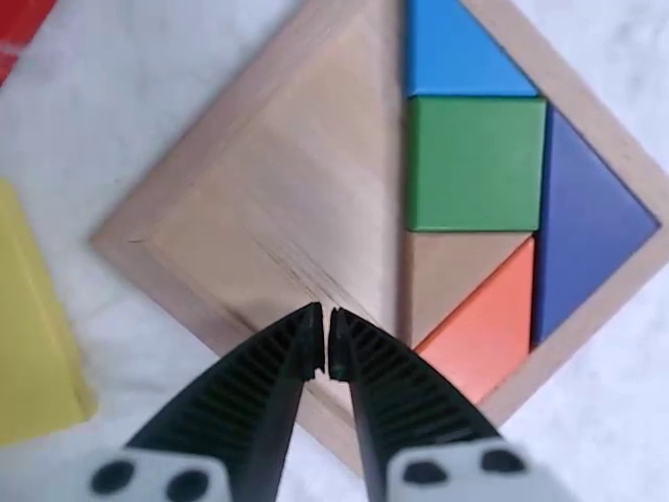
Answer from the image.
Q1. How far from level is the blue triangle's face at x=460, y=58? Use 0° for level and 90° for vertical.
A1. 3 degrees

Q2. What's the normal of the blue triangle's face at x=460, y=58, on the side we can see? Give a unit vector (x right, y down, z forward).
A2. x=0.05, y=0.09, z=-0.99

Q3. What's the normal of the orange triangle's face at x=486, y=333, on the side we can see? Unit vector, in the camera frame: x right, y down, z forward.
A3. x=0.06, y=0.14, z=-0.99

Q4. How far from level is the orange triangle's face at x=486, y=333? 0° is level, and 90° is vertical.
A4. 1 degree

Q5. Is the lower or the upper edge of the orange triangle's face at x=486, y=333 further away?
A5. lower

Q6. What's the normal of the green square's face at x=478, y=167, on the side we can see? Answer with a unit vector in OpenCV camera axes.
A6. x=0.04, y=0.11, z=-0.99

